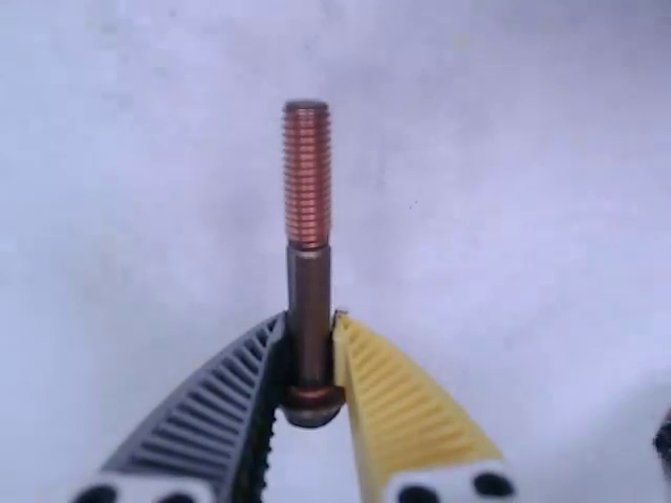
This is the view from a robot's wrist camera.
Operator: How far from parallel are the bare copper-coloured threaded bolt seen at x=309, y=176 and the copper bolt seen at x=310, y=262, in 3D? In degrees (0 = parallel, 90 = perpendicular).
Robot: 2 deg
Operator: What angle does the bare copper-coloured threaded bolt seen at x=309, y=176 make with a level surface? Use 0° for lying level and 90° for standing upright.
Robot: 7 deg
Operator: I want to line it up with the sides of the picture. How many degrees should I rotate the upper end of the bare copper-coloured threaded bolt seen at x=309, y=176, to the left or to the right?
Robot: turn it right by 2 deg
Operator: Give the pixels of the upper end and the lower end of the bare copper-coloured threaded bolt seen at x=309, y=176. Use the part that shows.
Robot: x=306, y=101 and x=311, y=248
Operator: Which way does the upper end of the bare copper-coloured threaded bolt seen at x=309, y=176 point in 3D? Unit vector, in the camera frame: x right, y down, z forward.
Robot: (-0.01, -0.96, -0.27)
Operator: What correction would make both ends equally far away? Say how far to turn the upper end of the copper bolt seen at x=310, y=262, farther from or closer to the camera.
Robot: turn it farther from the camera by 17 deg
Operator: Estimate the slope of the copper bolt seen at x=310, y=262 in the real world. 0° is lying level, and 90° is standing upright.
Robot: 8 deg
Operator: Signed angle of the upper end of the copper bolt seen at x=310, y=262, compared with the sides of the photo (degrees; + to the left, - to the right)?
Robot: 2
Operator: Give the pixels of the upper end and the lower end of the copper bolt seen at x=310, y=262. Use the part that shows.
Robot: x=305, y=101 and x=314, y=427
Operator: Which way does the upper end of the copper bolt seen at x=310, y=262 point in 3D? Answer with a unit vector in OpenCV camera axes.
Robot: (-0.01, -0.97, -0.24)
